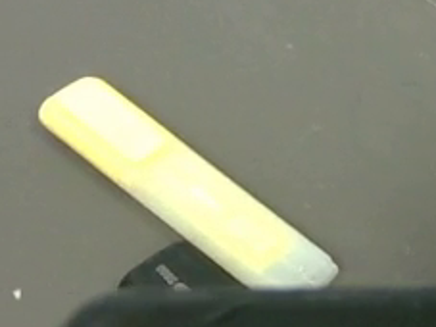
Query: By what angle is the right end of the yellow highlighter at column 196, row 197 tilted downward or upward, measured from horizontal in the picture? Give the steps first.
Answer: Ends: right column 319, row 294; left column 59, row 89
Result: 38° downward
